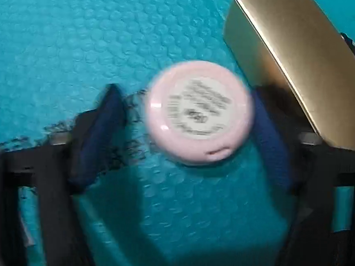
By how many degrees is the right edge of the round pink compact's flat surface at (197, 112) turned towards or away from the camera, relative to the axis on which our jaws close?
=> 3° away.
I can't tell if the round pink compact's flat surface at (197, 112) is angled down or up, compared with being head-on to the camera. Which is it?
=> Up.
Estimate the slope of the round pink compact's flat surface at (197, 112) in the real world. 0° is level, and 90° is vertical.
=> 7°.
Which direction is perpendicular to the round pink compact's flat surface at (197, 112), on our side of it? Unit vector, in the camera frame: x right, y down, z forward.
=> [0.06, -0.26, -0.97]
